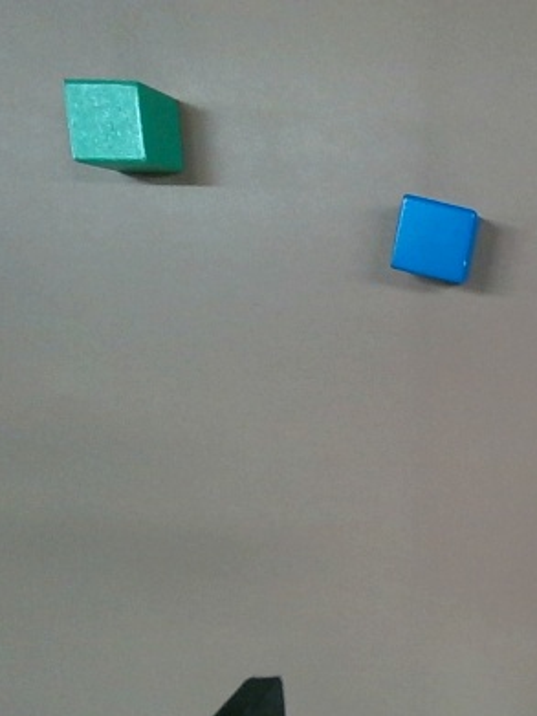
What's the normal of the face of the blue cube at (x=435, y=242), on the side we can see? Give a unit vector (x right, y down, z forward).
x=-0.35, y=0.10, z=-0.93
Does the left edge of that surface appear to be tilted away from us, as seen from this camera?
yes
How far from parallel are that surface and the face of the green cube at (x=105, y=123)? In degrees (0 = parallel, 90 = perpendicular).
3°
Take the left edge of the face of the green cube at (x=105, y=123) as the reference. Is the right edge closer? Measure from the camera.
yes
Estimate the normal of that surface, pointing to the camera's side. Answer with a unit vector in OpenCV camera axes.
x=-0.39, y=0.12, z=-0.91
